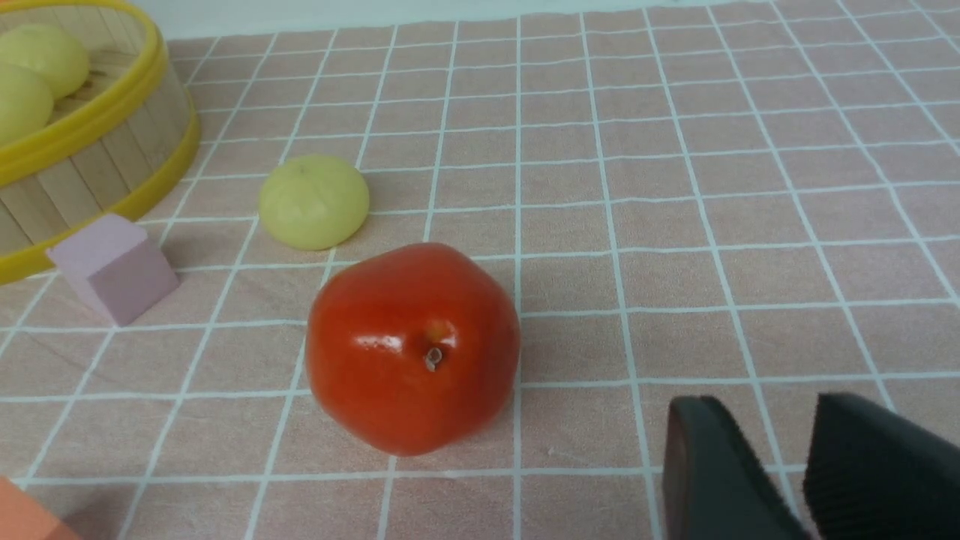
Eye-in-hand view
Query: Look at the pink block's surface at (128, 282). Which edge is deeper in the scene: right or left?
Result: The right edge
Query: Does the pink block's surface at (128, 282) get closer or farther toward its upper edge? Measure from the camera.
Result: Closer
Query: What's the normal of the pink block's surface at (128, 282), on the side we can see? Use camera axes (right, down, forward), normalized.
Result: [0.81, 0.37, -0.45]
